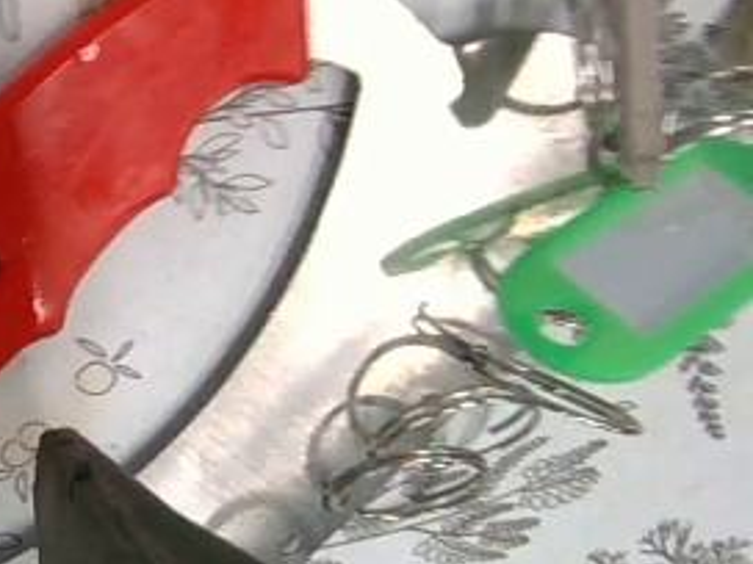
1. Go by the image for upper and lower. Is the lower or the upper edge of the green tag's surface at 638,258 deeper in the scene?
Upper.
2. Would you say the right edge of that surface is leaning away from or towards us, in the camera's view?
Away.
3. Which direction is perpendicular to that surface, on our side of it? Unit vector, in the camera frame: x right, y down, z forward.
(0.28, -0.59, -0.76)
